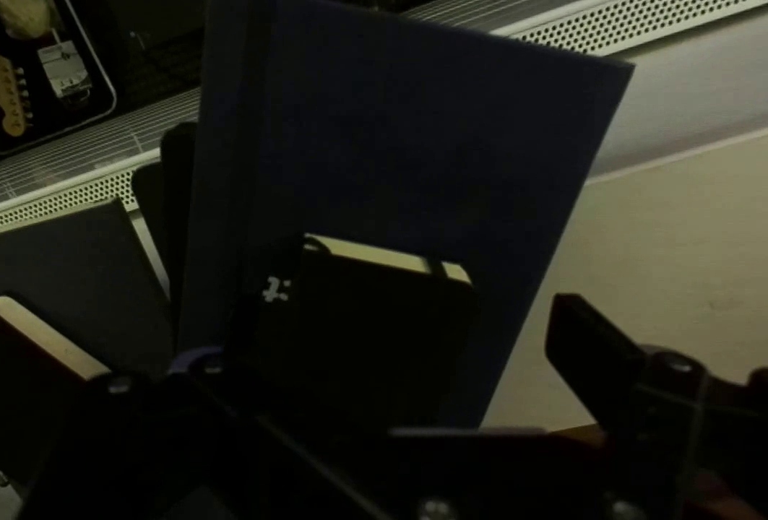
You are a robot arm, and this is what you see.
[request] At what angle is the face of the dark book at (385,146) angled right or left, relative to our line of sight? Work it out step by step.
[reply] Normal (right, down, forward): (0.10, 0.43, -0.90)
Result: 6 degrees right
